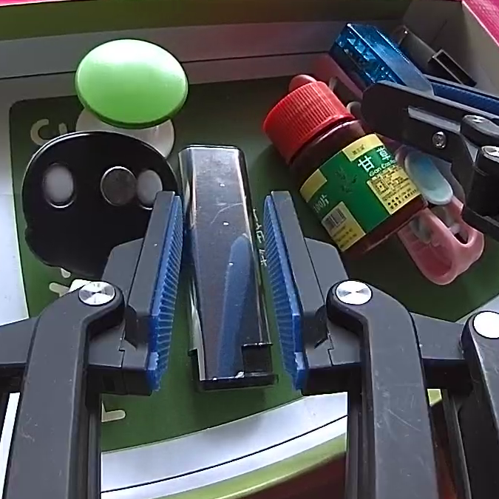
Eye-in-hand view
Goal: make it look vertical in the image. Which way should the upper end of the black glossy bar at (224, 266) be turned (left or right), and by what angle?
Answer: Turn it right by 6 deg
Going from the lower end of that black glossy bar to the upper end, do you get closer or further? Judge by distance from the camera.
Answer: Further
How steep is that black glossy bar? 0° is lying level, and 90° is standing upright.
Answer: 1 deg
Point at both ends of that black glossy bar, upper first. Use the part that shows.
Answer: (212, 143) and (237, 388)
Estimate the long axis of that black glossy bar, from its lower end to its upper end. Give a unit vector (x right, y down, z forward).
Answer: x=-0.12, y=-0.93, z=0.36
